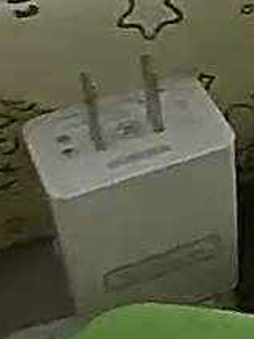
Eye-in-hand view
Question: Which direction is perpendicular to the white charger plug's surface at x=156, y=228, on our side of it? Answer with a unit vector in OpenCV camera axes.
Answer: x=0.31, y=0.60, z=-0.74

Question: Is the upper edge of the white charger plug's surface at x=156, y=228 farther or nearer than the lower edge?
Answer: Nearer.

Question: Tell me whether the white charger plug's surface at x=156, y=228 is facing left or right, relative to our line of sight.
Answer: Right.

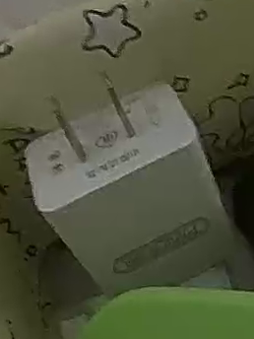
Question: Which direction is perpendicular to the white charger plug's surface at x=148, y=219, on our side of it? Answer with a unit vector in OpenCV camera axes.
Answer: x=0.26, y=0.62, z=-0.74

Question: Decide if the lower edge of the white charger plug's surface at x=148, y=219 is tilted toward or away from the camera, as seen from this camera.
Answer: Away.

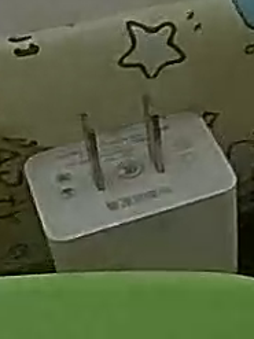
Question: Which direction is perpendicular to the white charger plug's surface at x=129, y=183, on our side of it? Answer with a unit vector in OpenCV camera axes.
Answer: x=-0.09, y=-0.68, z=-0.73

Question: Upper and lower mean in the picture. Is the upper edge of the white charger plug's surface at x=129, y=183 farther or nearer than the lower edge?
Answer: Farther.

